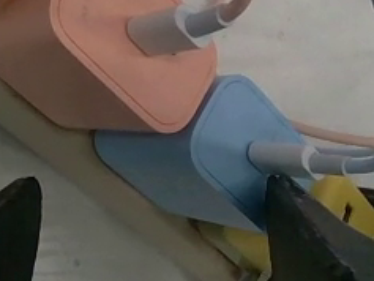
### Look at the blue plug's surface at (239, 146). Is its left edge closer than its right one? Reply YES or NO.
YES

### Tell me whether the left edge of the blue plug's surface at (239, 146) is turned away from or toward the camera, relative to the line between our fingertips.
Toward

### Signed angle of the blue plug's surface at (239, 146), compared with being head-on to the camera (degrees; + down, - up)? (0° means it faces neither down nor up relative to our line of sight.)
9

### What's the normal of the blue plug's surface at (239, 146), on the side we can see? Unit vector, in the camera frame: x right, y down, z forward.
(0.54, 0.11, -0.83)

